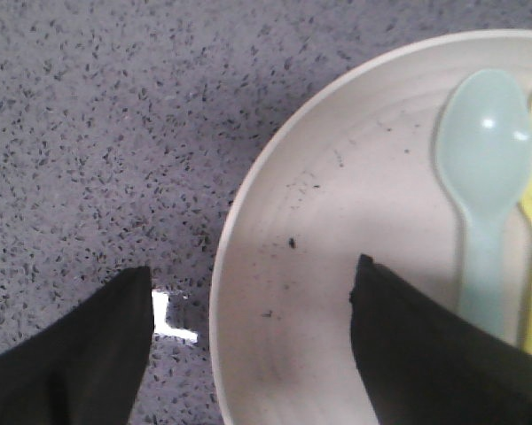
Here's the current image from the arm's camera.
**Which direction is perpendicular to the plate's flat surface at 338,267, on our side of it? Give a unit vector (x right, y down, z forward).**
(-0.04, -0.08, -1.00)

